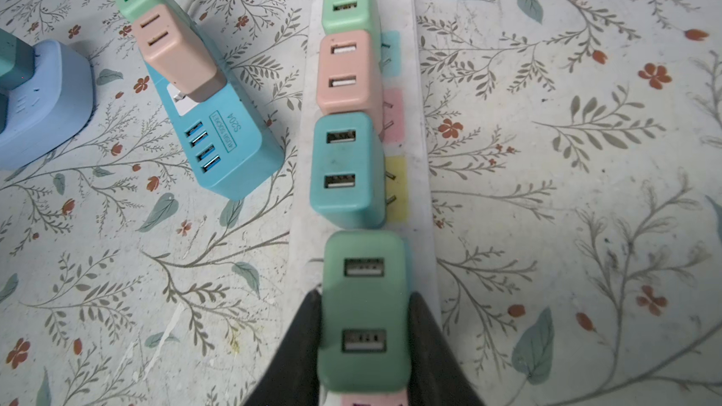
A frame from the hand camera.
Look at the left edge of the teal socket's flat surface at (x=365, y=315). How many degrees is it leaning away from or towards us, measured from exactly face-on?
Away by 1°
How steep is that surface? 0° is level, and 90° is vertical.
10°
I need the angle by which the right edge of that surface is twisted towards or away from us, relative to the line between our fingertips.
Towards by 1°
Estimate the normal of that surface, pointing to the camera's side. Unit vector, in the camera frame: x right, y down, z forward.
x=-0.03, y=-0.24, z=-0.97
